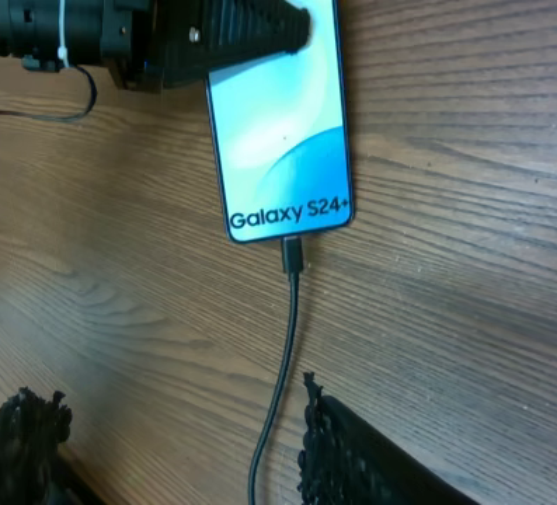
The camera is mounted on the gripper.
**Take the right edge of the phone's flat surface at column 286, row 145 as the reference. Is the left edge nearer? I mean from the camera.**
yes

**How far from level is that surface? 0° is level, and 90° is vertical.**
48°

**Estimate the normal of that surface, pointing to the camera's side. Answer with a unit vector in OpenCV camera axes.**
(0.29, 0.19, -0.94)

